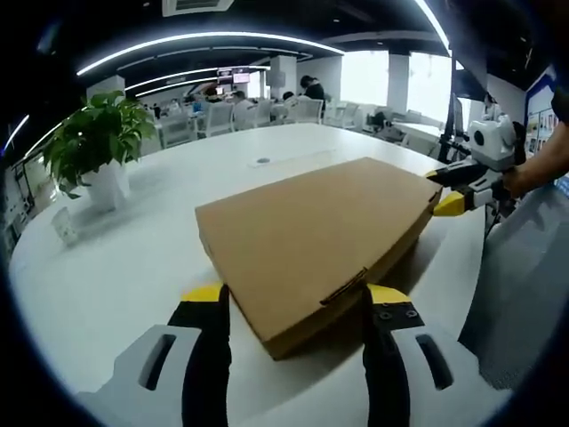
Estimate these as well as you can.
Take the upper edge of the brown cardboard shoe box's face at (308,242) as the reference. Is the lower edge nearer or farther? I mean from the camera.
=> nearer
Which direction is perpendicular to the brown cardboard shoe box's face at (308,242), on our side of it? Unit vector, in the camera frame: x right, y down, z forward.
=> (-0.03, -0.82, -0.58)
